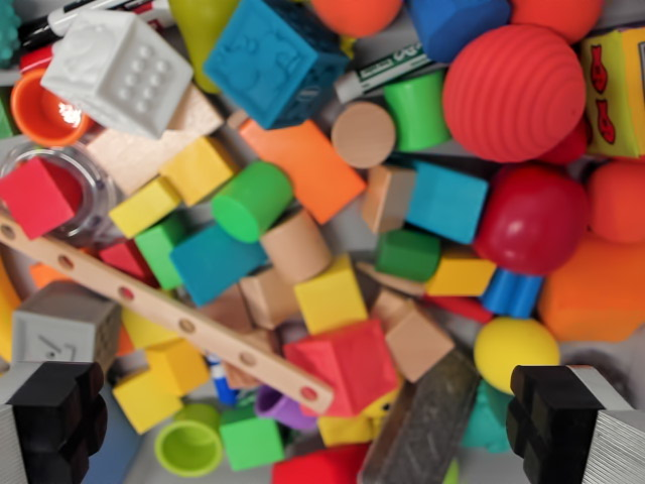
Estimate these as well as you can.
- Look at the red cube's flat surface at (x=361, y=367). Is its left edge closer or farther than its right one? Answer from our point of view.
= closer
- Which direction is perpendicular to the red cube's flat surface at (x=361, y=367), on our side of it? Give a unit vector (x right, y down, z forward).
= x=0.67, y=-0.21, z=-0.72
